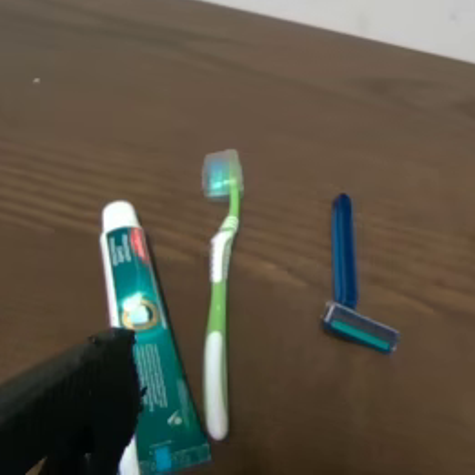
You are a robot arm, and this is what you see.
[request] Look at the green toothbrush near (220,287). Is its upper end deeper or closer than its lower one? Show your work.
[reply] Ends: upper (229,149); lower (210,440)
Axis, lower to upper (right, down, forward): x=0.01, y=-0.68, z=0.73
Result: deeper
